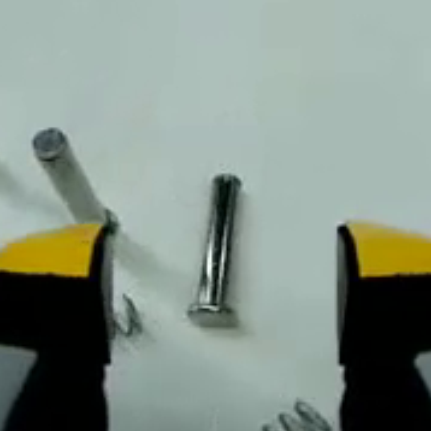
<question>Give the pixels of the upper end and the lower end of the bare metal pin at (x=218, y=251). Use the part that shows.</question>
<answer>(x=228, y=174) and (x=208, y=327)</answer>
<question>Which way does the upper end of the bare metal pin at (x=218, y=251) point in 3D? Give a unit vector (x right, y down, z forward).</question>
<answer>[0.11, -0.85, 0.51]</answer>
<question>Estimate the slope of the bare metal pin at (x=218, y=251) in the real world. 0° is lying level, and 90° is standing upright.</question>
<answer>3°</answer>
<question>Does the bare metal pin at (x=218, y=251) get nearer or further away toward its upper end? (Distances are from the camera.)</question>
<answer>further away</answer>
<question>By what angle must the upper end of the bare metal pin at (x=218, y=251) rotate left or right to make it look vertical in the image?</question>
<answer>turn it 7° left</answer>
